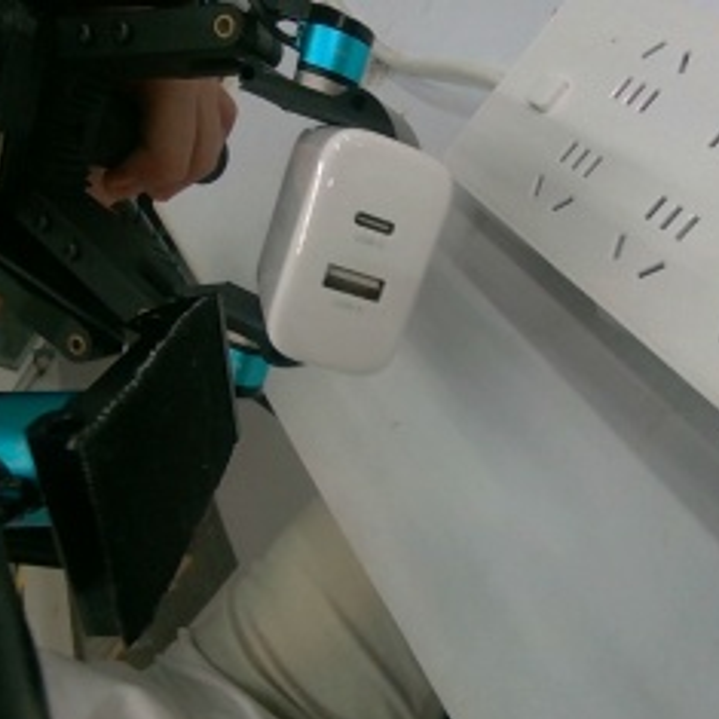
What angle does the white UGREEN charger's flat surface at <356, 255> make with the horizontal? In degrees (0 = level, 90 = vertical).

65 degrees

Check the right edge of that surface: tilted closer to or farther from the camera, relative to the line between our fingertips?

Farther

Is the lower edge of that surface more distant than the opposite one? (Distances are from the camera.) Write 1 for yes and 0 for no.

1

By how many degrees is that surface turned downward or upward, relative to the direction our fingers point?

4 degrees down

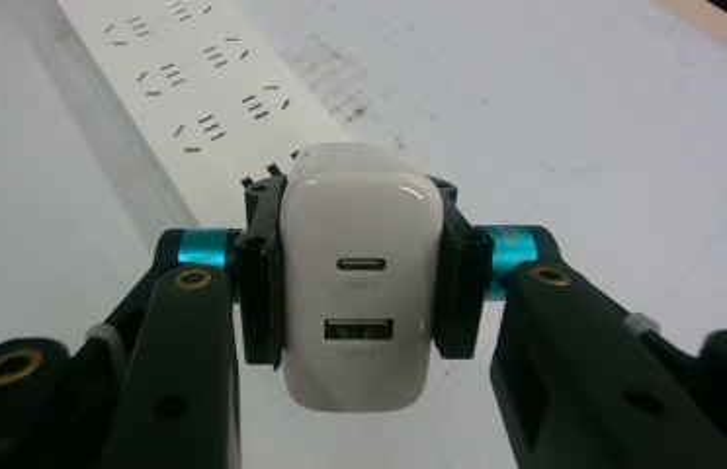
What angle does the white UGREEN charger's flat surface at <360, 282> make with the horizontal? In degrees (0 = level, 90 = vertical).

41 degrees

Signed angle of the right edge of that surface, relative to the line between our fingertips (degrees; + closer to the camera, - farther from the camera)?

0

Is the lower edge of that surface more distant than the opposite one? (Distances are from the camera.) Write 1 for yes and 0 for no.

1

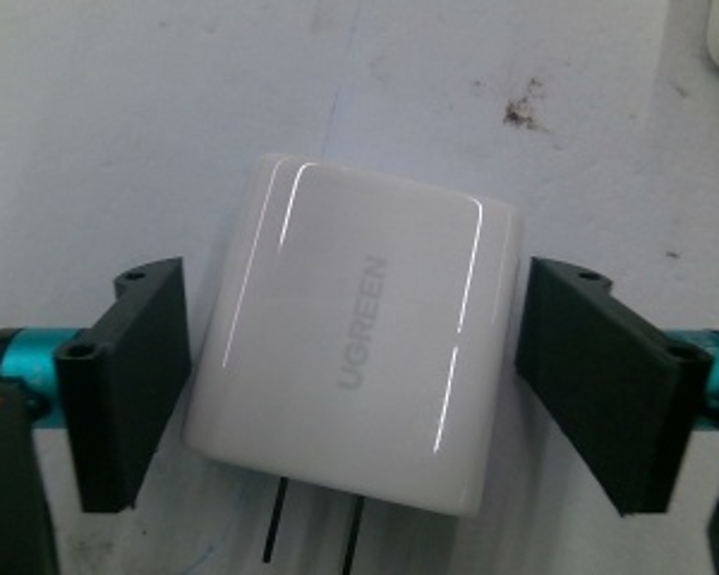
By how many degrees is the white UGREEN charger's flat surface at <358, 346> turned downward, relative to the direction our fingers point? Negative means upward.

-26

